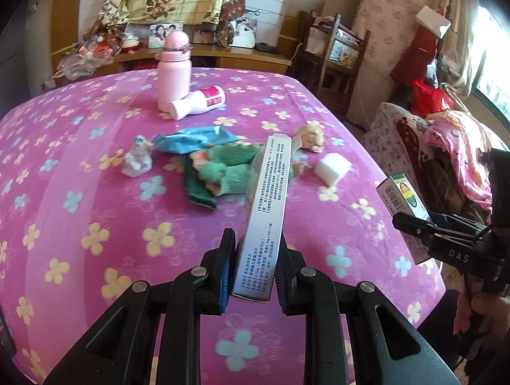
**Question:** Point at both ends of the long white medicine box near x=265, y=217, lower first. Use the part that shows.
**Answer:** x=251, y=300 and x=277, y=132

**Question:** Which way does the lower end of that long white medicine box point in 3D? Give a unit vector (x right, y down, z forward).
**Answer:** [-0.16, 0.83, -0.54]

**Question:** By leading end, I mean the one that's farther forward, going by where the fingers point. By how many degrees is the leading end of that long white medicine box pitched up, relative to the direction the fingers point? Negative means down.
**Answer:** 41

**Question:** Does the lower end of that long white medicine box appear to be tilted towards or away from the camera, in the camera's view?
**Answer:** towards the camera

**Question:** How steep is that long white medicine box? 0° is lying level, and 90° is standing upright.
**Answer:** 9 degrees

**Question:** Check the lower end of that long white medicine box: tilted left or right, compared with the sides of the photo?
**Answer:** left

